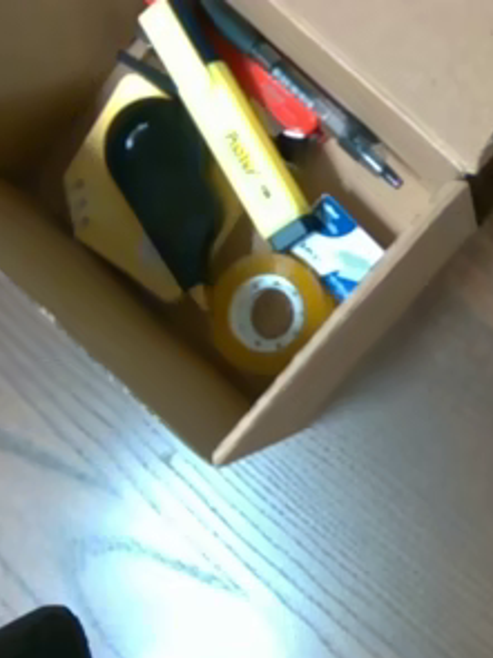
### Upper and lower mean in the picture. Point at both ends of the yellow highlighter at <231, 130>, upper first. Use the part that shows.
<155, 2> and <297, 242>

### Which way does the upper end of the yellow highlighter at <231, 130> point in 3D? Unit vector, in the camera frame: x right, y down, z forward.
[-0.50, -0.86, 0.11]

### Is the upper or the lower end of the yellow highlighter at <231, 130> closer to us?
lower

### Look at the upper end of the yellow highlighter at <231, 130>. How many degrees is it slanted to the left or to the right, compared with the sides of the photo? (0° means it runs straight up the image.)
31 deg left

